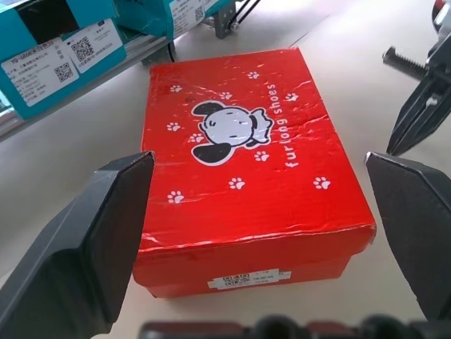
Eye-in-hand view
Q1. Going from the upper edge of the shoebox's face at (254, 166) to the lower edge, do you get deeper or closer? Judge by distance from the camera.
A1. closer

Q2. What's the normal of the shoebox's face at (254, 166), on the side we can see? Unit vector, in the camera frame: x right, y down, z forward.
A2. (-0.10, -0.61, -0.79)

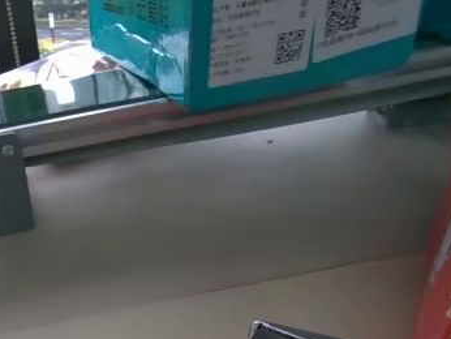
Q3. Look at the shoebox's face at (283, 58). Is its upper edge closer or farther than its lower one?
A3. closer

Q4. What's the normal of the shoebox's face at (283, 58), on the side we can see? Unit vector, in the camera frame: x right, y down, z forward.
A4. (0.46, 0.30, -0.84)

